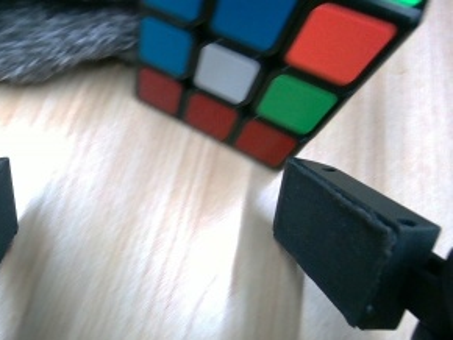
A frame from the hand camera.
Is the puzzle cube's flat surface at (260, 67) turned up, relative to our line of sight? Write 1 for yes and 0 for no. 0
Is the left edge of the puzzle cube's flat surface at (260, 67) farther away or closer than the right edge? Farther away
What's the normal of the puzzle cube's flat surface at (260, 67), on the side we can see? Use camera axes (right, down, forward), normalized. (-0.37, 0.72, -0.58)
